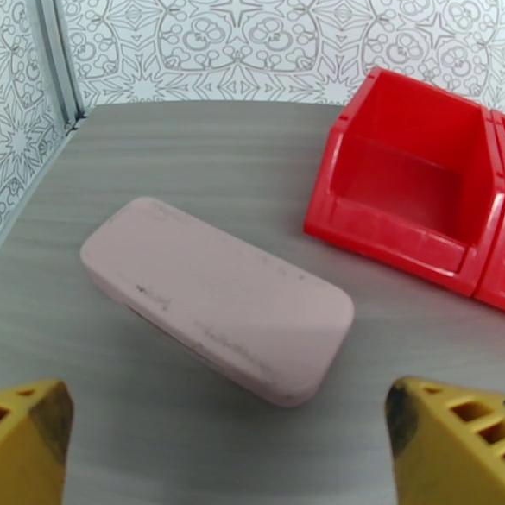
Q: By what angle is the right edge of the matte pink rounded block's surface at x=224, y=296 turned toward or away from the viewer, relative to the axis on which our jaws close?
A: 3° toward the viewer
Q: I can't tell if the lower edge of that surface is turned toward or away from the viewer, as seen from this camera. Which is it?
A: Toward the viewer
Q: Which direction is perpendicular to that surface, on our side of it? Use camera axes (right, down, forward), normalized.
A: x=0.03, y=-0.64, z=-0.76
